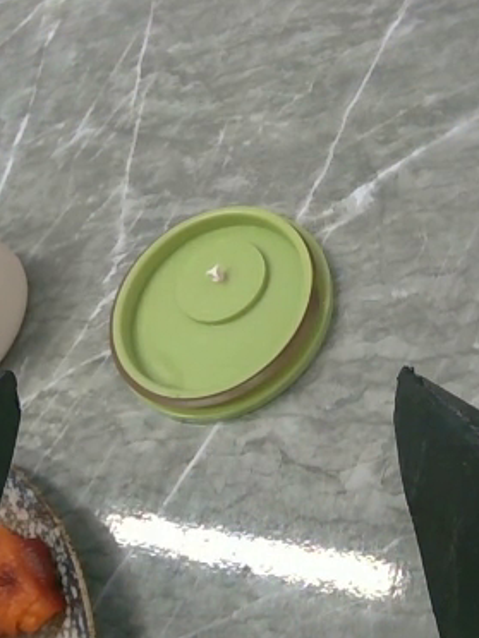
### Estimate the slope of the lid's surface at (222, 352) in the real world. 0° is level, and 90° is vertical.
3°

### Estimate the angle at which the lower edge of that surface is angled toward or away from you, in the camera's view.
28° toward

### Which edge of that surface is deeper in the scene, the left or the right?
left

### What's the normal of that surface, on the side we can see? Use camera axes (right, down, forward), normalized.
x=-0.45, y=-0.45, z=-0.77

